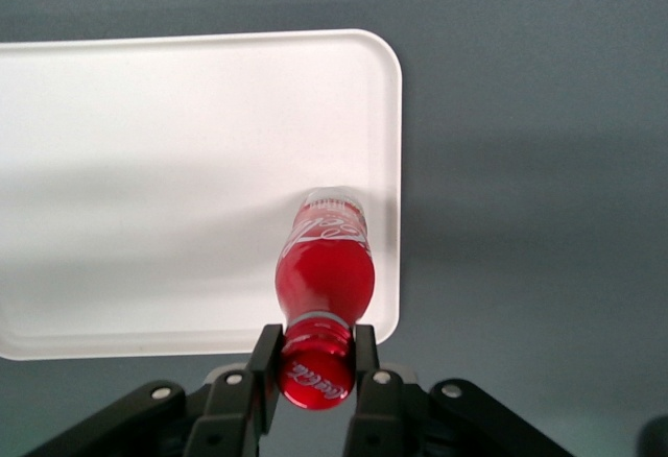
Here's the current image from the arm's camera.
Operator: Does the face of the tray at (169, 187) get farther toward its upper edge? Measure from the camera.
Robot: No.
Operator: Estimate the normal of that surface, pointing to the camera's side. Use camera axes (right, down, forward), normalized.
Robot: [0.02, 0.38, -0.93]
